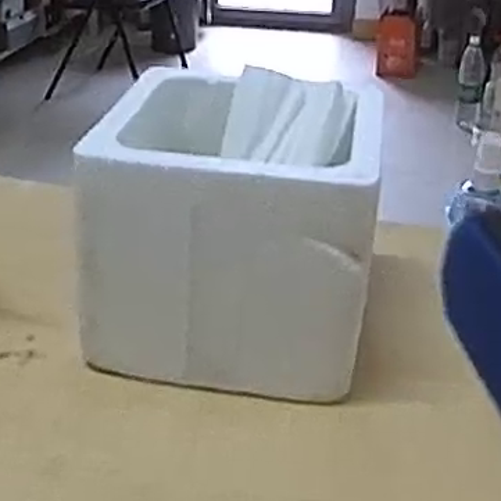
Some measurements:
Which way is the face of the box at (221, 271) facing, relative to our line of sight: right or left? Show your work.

Normal (right, down, forward): [-0.16, 0.49, -0.86]
Result: Left

